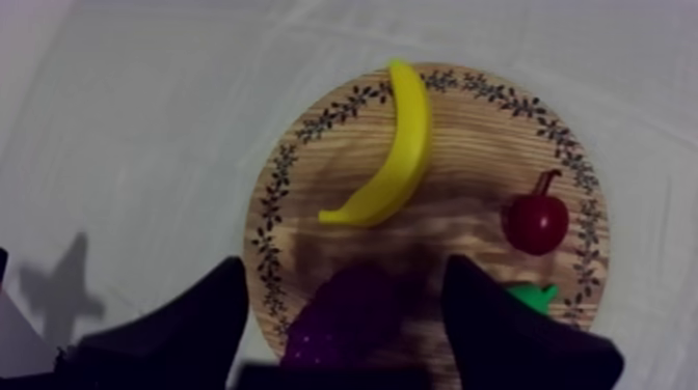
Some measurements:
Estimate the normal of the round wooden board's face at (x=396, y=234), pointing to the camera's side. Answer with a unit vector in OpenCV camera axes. [-0.22, -0.17, -0.96]
